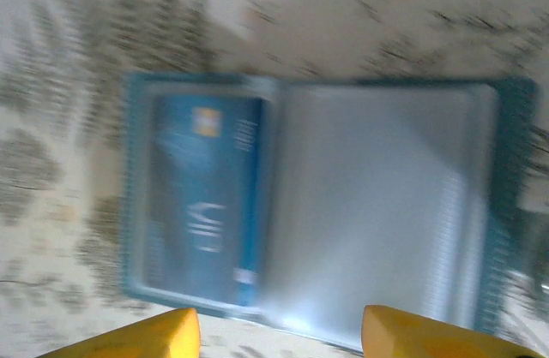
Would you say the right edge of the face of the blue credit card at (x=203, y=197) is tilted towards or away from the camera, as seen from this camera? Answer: towards
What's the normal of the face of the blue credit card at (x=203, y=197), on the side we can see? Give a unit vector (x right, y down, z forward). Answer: [-0.32, 0.01, -0.95]
